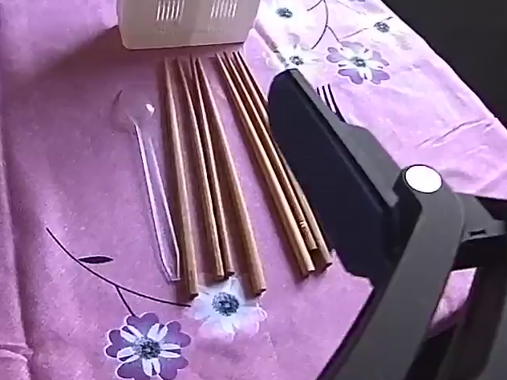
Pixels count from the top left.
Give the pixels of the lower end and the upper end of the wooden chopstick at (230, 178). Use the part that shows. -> (261, 296) and (195, 58)
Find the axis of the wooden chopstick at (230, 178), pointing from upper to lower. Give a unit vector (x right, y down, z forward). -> [0.27, 0.81, -0.53]
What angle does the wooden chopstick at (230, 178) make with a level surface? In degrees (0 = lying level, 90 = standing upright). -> 0°
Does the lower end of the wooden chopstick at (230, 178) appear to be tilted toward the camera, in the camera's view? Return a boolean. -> true
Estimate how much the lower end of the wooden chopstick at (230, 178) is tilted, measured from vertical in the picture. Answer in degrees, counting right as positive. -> 16
